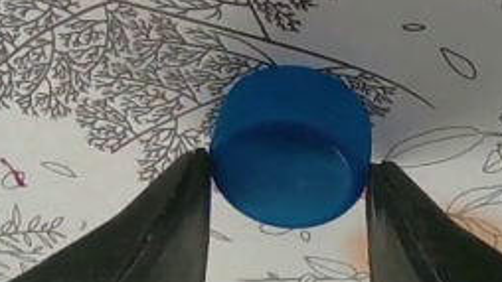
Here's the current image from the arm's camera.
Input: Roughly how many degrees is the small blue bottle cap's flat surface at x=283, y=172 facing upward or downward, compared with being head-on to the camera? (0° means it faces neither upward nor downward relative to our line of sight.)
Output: 36 degrees down.
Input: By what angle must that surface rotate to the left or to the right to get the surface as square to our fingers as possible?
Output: Turn it 5 degrees right.
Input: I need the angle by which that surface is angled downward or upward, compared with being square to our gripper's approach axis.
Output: 21 degrees up.
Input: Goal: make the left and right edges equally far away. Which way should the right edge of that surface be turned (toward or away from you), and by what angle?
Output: Turn it 7 degrees away from me.
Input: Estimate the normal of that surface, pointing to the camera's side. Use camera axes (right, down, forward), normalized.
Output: [-0.13, 0.56, -0.82]
